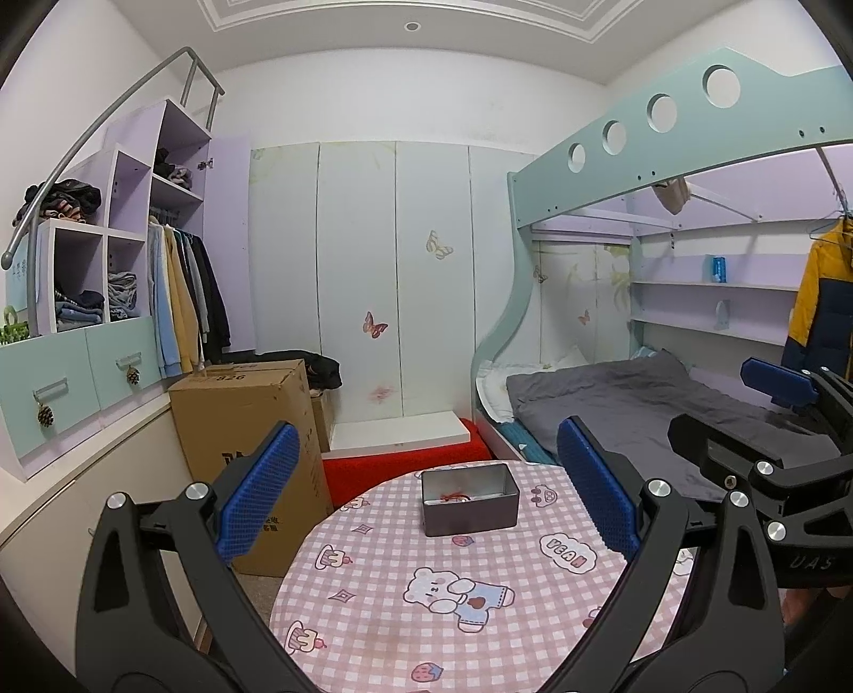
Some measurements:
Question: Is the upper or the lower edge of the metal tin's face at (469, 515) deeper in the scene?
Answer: The lower edge.

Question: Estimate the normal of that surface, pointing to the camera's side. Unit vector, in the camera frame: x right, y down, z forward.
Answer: x=0.06, y=0.17, z=-0.98

